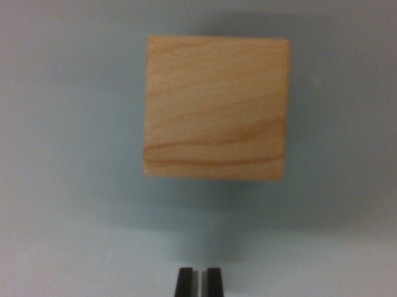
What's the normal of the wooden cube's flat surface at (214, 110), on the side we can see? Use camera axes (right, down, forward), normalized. (-0.02, 0.06, -1.00)
